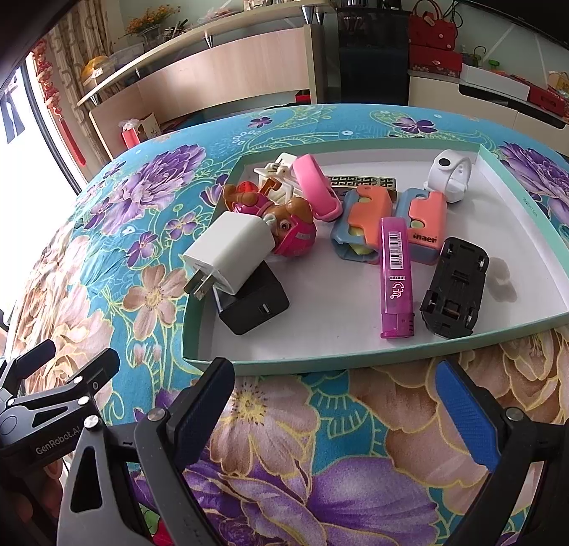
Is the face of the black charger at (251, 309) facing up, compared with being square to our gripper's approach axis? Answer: no
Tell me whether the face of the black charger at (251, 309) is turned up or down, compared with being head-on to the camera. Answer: down
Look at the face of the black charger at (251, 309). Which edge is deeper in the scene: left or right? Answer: the right edge
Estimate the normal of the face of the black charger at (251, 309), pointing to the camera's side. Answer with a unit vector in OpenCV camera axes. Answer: (0.36, 0.59, -0.73)
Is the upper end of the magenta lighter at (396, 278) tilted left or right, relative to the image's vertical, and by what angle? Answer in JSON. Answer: {"direction": "left", "degrees": 2}
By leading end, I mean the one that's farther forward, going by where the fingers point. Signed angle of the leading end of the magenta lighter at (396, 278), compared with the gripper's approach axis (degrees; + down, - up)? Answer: -61
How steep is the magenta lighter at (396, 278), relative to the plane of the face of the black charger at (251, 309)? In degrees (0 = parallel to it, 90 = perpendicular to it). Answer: 48 degrees
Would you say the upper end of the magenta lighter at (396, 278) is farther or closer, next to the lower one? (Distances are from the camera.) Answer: farther
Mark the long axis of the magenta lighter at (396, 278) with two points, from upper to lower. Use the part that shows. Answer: (393, 216) and (396, 339)
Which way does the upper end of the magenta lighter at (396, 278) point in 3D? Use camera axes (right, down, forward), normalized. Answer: (0.10, -0.95, 0.30)
